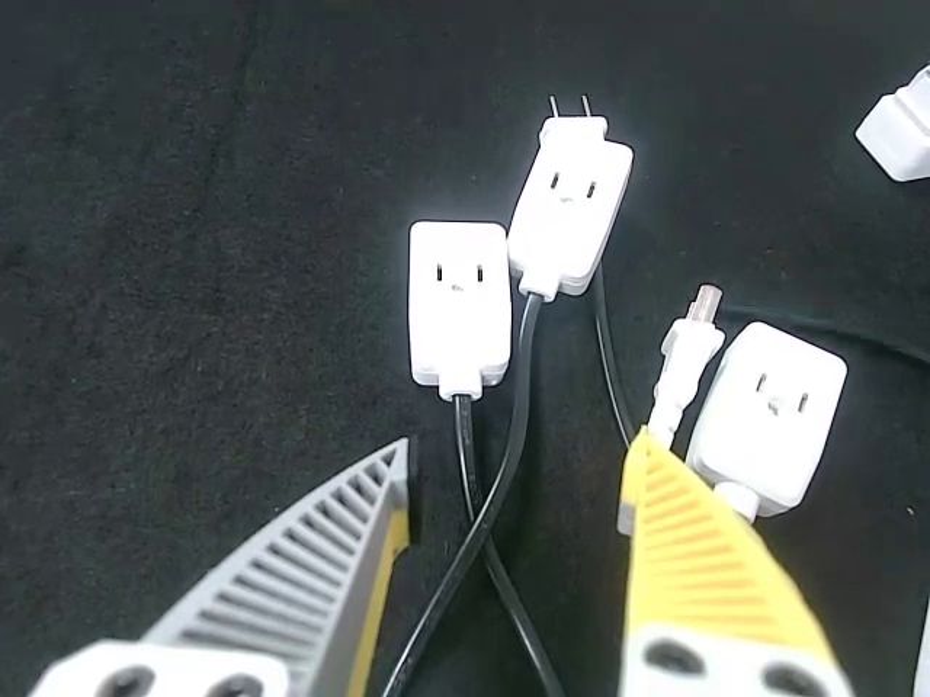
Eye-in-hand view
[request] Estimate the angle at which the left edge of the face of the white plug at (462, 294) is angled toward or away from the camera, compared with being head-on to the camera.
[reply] toward the camera by 6 deg
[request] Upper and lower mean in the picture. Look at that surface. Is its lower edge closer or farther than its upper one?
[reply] closer
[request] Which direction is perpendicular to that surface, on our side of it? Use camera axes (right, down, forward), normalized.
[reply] x=0.09, y=-0.41, z=-0.91
